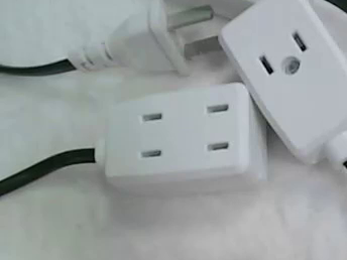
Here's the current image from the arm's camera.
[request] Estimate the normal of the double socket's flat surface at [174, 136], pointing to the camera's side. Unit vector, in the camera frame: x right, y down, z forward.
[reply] x=-0.49, y=-0.36, z=-0.79
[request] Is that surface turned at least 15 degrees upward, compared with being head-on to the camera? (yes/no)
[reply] yes
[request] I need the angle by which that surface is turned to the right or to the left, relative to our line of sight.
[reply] 32 degrees left
